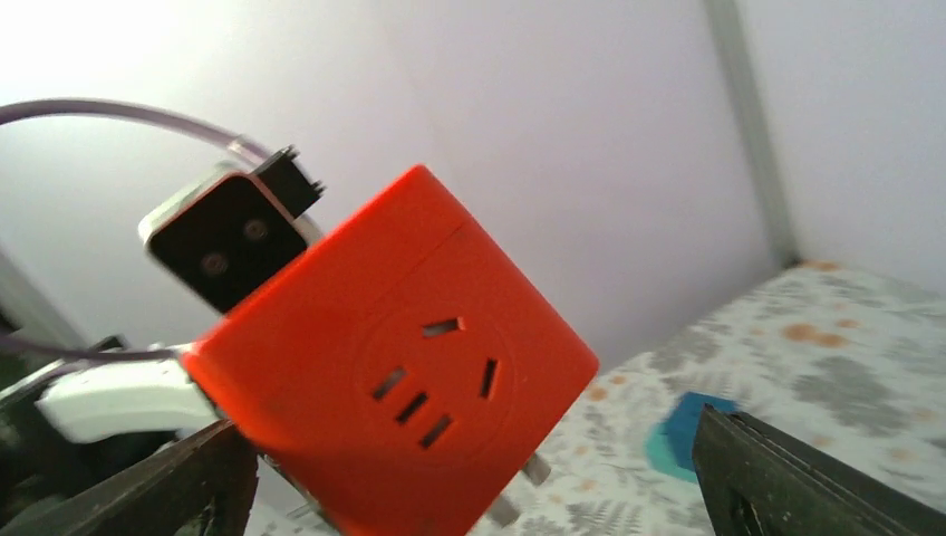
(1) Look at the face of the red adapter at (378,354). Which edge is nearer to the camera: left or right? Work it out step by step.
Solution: Normal (right, down, forward): [0.34, -0.15, -0.93]
Result: Left
